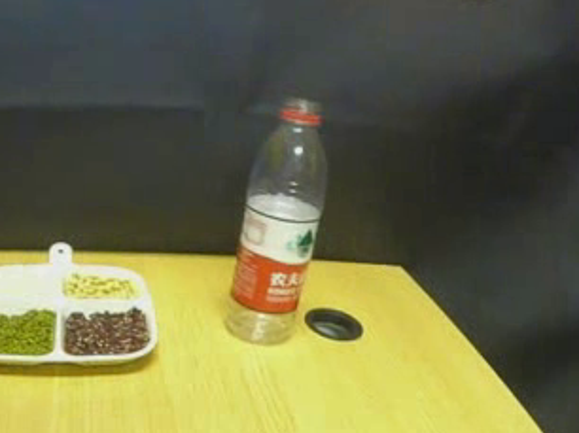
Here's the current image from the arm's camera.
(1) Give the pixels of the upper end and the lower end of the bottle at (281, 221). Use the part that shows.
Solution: (302, 99) and (254, 343)
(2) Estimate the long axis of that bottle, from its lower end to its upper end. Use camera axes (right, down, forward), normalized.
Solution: [0.19, -0.97, -0.14]
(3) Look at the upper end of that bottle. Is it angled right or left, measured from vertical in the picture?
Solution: Right.
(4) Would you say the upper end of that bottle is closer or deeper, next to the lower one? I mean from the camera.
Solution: Closer.
